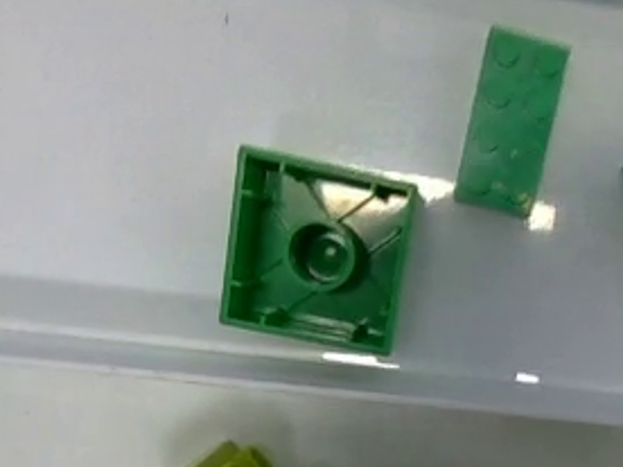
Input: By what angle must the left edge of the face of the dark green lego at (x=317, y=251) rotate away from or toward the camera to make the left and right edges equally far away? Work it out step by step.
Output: Normal (right, down, forward): x=-0.10, y=0.07, z=-0.99
Result: turn it 5° toward the camera
